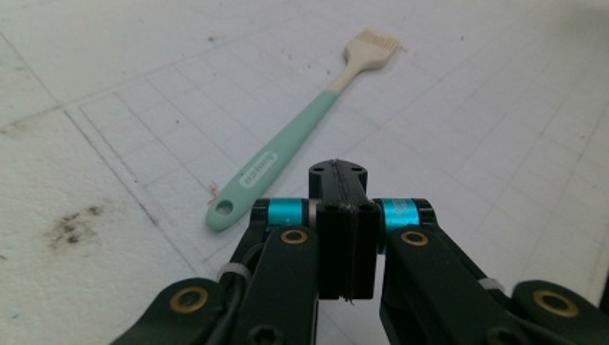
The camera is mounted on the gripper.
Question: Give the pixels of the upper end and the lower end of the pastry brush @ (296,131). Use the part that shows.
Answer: (387,28) and (211,229)

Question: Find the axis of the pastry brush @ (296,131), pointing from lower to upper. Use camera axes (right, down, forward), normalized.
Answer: [0.48, -0.65, 0.59]

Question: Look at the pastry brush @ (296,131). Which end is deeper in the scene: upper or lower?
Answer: upper

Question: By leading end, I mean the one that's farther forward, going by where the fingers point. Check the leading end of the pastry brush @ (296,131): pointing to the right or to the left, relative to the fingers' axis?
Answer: right

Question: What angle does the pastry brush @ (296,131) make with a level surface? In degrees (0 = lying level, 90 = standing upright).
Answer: 0°

